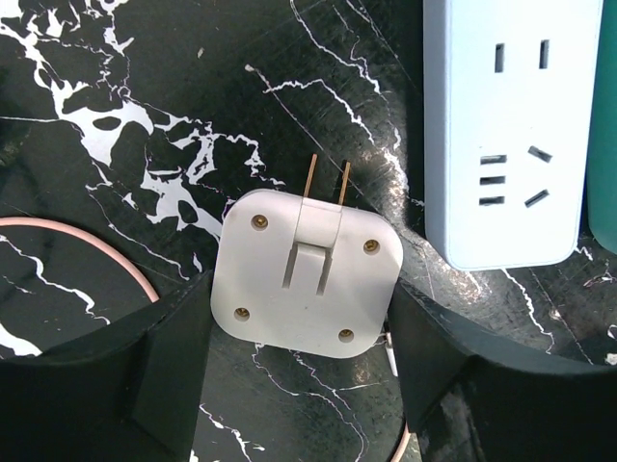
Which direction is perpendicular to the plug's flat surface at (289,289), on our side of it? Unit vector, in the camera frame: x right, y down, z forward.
(0.00, 0.28, -0.96)
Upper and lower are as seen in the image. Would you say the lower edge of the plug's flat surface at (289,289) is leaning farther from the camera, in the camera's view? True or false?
True.
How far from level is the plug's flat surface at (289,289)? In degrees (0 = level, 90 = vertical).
2 degrees.
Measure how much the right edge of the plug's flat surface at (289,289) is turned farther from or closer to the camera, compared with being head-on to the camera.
Closer by 3 degrees.
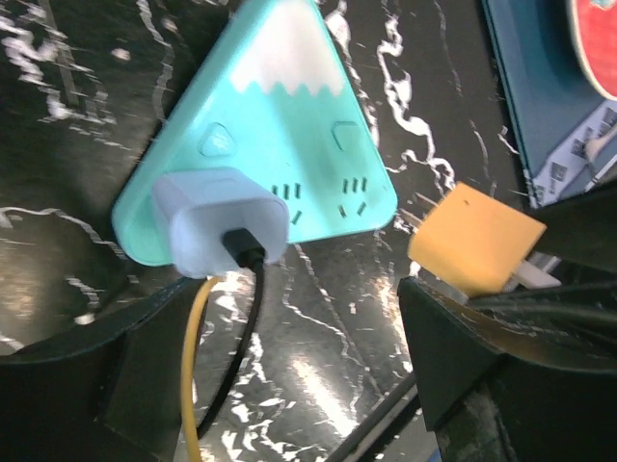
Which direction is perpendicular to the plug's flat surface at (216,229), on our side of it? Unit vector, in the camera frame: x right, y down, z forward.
(0.50, 0.21, -0.84)
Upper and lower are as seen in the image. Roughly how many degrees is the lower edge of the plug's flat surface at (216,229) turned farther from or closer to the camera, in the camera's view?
Farther by 13 degrees.
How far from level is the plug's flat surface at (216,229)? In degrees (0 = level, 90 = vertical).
2 degrees.
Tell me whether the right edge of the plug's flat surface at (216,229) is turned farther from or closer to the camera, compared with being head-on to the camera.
Farther.
